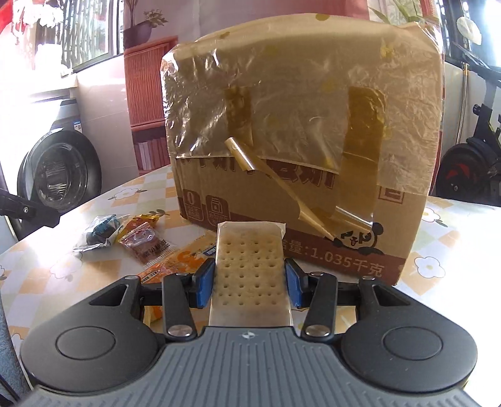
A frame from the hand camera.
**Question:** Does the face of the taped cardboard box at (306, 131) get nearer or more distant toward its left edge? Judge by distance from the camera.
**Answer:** more distant

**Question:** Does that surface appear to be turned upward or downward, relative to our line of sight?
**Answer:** downward

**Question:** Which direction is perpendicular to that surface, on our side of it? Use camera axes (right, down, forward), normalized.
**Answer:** (-0.55, 0.40, -0.73)

